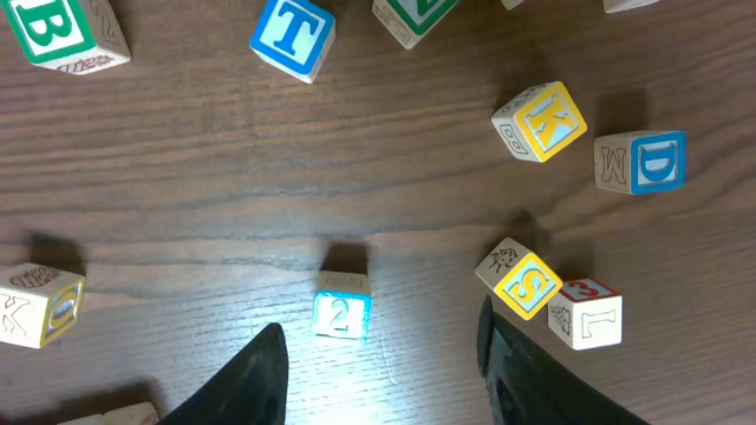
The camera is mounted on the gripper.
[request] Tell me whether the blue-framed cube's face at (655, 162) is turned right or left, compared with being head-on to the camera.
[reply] Right
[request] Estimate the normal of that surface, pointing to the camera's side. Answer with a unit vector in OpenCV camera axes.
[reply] (0.10, 0.20, -0.98)
